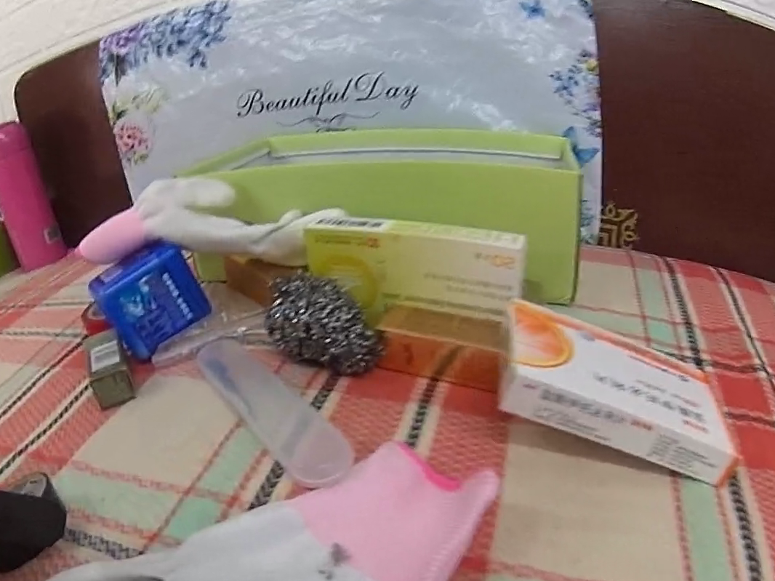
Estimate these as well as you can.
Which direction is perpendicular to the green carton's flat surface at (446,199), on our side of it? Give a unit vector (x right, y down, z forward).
x=-0.26, y=0.43, z=-0.87
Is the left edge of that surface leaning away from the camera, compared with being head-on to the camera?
yes
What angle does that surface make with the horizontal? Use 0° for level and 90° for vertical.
90°
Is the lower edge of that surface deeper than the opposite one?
yes
